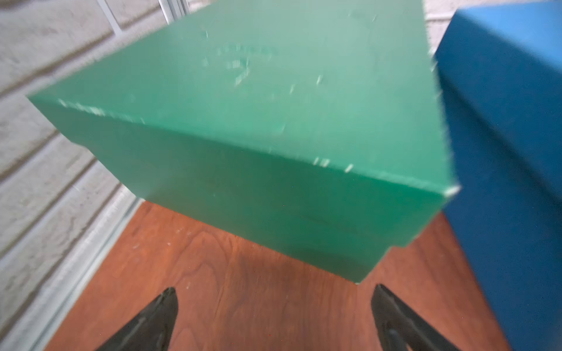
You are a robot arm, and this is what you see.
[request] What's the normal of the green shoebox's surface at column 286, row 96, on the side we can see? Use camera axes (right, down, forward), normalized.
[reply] x=-0.07, y=-0.63, z=-0.77
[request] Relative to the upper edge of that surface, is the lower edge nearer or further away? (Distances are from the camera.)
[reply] nearer
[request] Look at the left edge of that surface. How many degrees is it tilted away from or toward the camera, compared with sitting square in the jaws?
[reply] 5° away from the camera
